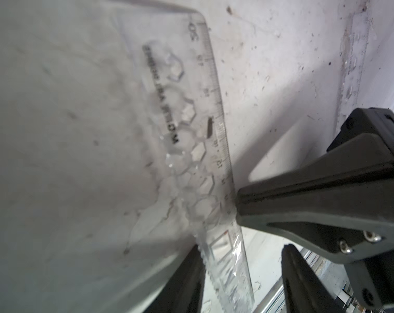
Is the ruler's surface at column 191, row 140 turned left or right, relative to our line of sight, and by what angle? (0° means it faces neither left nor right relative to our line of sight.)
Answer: right by 24°
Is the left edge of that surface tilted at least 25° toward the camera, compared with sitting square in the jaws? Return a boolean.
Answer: true
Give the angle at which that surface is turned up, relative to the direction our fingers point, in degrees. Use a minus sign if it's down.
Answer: 1
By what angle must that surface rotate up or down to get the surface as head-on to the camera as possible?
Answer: turn it up by 18°
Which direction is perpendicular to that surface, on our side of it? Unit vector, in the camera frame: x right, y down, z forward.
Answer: [0.42, 0.35, -0.84]
